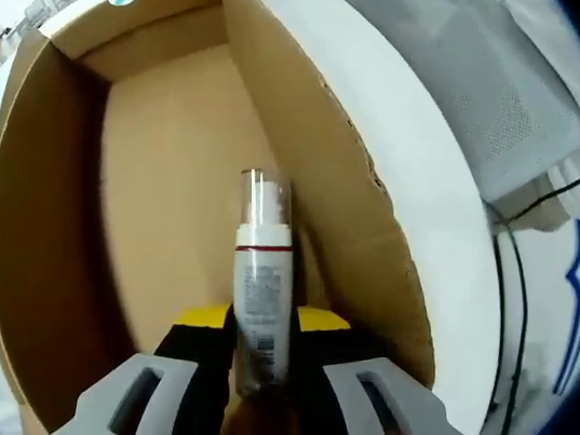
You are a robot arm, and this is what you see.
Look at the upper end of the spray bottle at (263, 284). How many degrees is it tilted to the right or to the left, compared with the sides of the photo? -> 1 degree right
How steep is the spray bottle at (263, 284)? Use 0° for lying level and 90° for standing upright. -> 7 degrees
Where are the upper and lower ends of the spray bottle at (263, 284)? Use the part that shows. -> (265, 170) and (261, 396)
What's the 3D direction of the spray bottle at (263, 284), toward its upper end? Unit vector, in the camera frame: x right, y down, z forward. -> x=-0.02, y=-0.95, z=0.31
